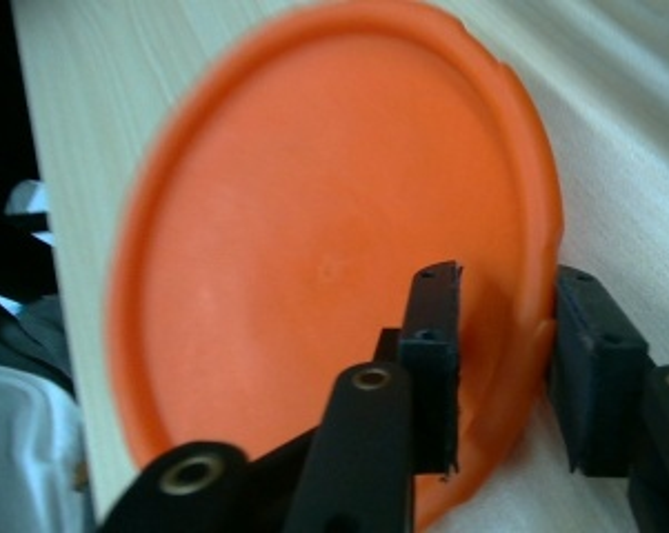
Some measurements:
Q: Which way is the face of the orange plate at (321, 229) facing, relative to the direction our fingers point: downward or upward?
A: up
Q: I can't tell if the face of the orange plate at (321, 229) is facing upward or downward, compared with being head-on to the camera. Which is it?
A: up
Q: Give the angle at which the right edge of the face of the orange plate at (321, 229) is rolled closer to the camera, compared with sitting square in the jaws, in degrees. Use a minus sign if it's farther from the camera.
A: 24
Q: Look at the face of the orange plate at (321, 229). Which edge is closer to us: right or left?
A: right
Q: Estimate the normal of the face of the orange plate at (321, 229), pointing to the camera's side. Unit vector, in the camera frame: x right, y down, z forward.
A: (-0.60, -0.25, -0.76)
